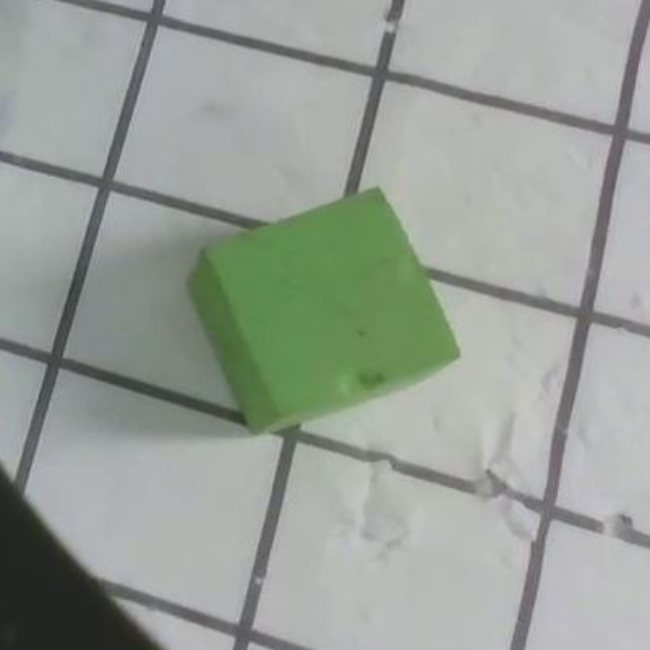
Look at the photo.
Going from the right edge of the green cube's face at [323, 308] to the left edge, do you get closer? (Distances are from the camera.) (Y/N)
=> Y
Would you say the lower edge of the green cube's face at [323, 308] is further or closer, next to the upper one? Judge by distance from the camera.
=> Closer
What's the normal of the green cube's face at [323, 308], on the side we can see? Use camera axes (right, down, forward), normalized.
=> x=0.18, y=-0.19, z=-0.96
